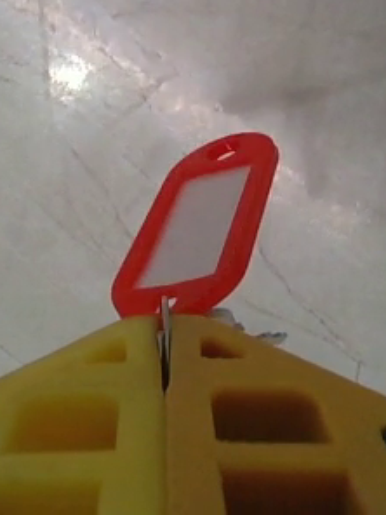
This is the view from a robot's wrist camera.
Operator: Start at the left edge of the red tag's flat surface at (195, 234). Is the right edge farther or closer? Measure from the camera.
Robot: closer
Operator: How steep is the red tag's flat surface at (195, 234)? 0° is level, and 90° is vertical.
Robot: 82 degrees
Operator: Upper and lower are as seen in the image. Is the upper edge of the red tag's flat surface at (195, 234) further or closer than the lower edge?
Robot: further
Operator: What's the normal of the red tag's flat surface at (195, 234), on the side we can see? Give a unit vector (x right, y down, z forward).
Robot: x=-0.39, y=-0.75, z=-0.54
